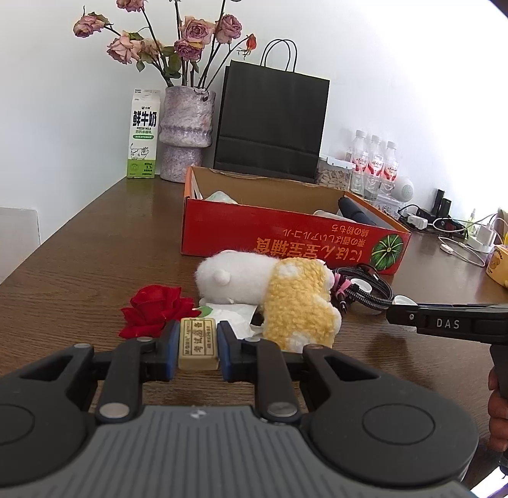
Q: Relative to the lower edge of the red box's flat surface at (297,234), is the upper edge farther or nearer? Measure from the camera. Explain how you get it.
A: Normal (right, down, forward): [0.17, 0.49, -0.86]
Result: nearer
